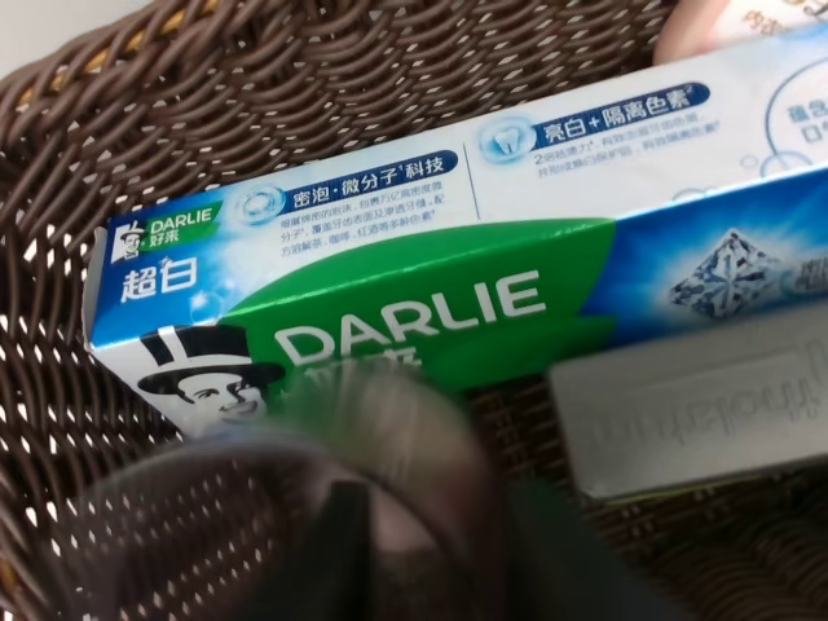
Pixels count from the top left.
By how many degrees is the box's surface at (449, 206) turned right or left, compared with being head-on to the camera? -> Left by 13°.
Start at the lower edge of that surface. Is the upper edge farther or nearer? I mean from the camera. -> Farther.
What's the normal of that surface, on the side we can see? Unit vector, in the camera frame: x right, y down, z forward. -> x=-0.22, y=-0.48, z=-0.85
